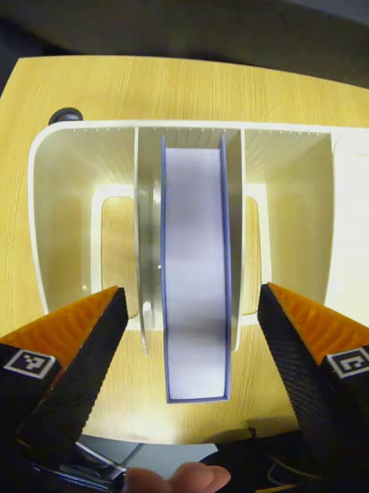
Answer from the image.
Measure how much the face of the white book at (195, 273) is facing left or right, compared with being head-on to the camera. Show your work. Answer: Normal (right, down, forward): x=0.04, y=0.03, z=-1.00
Result: Right by 4 degrees.
